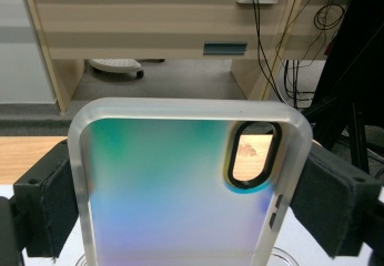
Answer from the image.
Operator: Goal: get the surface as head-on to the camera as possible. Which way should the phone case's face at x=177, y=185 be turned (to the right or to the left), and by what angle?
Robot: Turn it left by 7°.
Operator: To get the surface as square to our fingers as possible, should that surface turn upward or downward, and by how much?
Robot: Turn it up by 8°.
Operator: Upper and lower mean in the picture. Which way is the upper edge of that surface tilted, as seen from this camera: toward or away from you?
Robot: Toward.
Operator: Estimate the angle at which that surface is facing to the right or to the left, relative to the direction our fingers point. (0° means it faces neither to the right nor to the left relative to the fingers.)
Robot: Right by 3°.
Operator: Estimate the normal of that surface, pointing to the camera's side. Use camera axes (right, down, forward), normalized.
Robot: [0.16, 0.44, -0.89]
